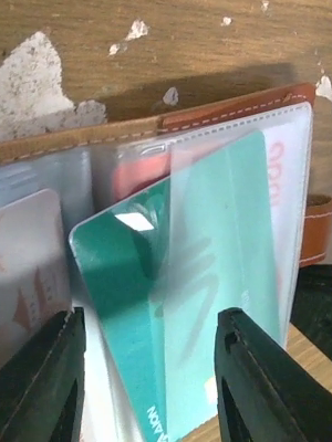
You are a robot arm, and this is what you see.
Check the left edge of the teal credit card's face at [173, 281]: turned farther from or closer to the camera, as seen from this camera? Closer.
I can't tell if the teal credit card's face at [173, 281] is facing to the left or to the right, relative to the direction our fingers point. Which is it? Right.
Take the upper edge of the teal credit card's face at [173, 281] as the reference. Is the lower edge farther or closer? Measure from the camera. Farther.
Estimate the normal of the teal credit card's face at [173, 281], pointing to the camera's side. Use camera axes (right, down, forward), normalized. [0.56, 0.35, -0.75]
